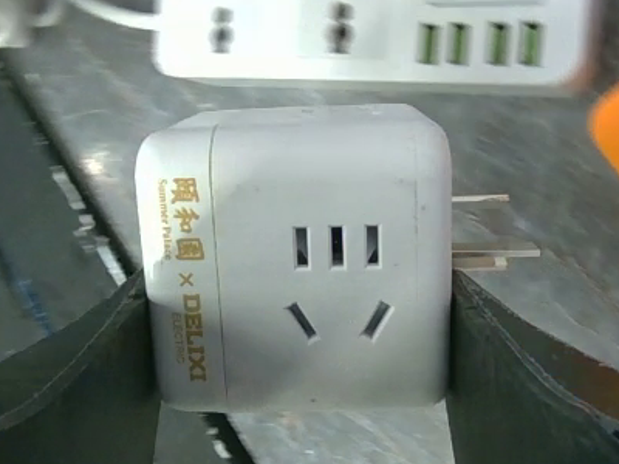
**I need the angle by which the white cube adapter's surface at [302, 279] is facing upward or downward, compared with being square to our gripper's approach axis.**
Up by 38 degrees.

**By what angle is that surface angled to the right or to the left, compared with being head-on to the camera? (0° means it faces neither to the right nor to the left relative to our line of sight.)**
Left by 4 degrees.

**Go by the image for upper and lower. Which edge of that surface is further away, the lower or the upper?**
Lower.

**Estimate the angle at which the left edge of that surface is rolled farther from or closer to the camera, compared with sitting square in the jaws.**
Farther by 3 degrees.

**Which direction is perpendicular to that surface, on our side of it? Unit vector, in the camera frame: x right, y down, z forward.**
[-0.06, 0.26, -0.96]

